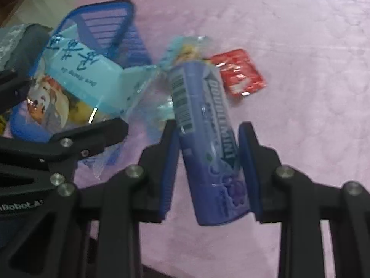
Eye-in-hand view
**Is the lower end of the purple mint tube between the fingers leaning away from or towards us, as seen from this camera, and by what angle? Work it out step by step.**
Ends: lower [226, 224]; upper [191, 59]
Axis, upper to lower (right, down, forward): (0.17, 0.98, -0.12)
Result: towards by 6°

